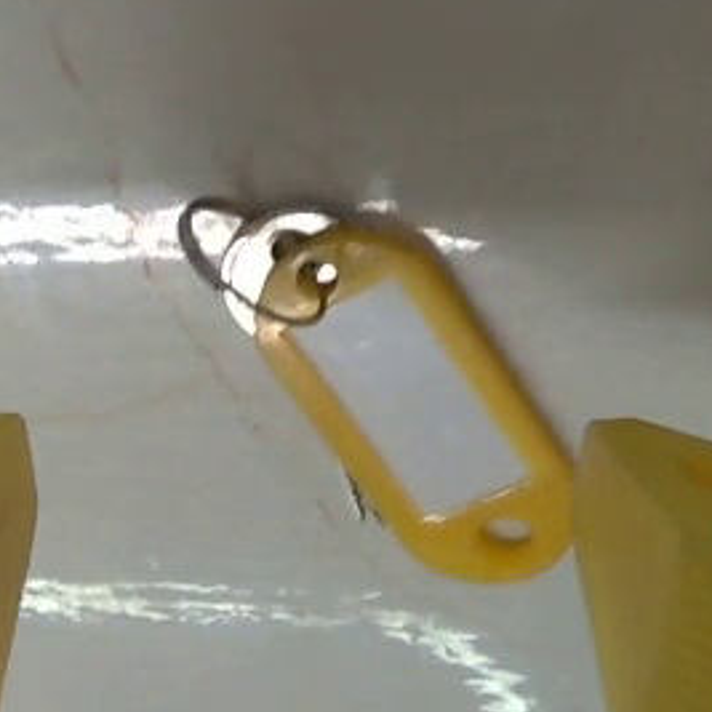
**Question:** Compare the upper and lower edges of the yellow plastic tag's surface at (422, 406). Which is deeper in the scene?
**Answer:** lower

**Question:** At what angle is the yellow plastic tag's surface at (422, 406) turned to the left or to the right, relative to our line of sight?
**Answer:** left by 7 degrees

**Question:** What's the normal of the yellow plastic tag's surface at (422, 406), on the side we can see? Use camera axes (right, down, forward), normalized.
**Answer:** (-0.14, 0.56, -0.82)

